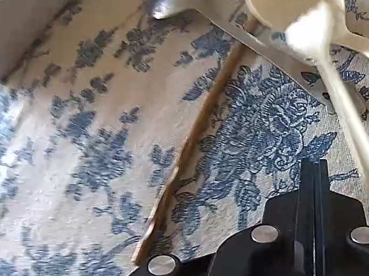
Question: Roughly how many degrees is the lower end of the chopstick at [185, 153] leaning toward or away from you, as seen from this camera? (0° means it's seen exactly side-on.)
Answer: Toward by 14°

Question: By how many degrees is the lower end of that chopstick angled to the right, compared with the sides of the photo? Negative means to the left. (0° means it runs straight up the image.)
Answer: -25

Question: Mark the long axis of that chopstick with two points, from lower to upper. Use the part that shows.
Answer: [137, 266] and [241, 43]

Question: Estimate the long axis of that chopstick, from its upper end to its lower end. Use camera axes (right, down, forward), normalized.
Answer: (-0.44, 0.86, -0.25)

